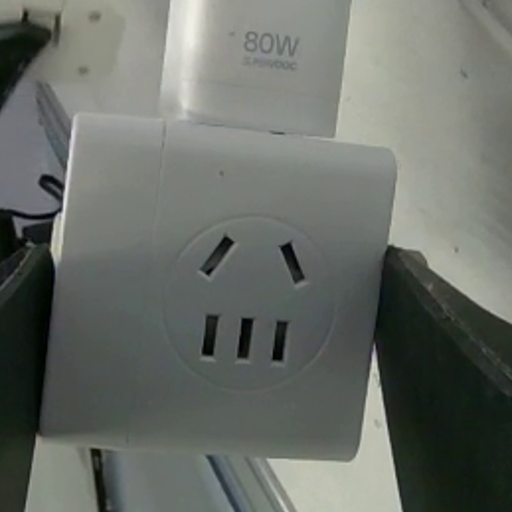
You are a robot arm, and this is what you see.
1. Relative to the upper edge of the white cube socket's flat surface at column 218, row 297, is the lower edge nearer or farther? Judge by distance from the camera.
Farther
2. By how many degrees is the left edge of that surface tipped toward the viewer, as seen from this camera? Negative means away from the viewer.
5
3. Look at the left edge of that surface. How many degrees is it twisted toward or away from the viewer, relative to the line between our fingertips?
5° toward the viewer
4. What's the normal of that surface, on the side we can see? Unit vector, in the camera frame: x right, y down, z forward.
(0.13, 0.14, -0.98)
